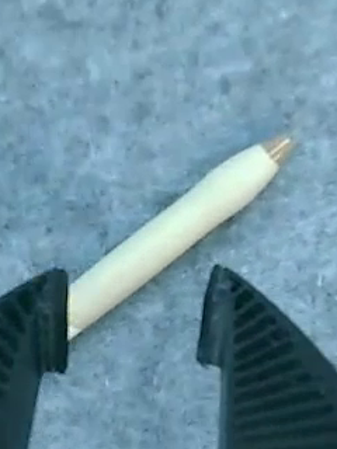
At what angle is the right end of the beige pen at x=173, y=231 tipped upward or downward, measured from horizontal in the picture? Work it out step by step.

Ends: right x=289, y=138; left x=58, y=324
Result: upward by 39°

